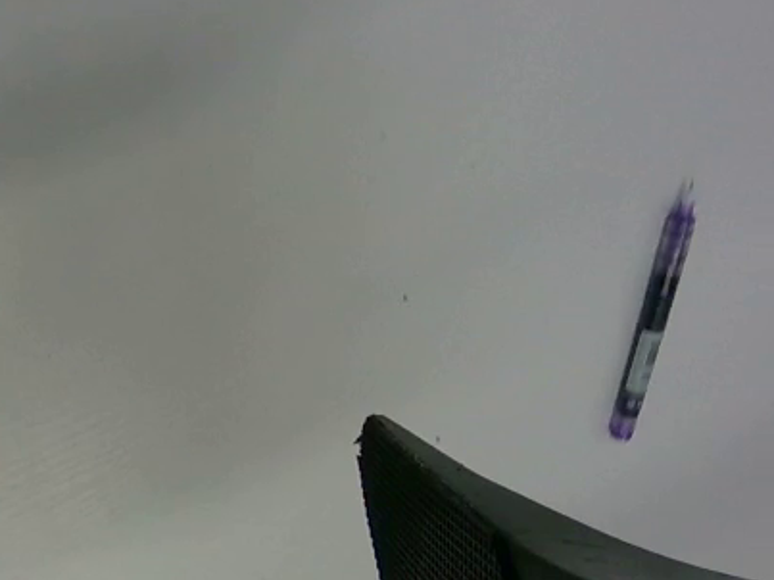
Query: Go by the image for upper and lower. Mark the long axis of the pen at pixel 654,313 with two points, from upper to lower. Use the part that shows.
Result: 691,181 and 619,439
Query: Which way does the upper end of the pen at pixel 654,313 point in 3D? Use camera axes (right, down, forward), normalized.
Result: [0.08, -0.92, -0.38]
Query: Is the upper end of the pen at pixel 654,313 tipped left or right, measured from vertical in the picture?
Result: right
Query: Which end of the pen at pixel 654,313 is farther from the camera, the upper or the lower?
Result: the lower end
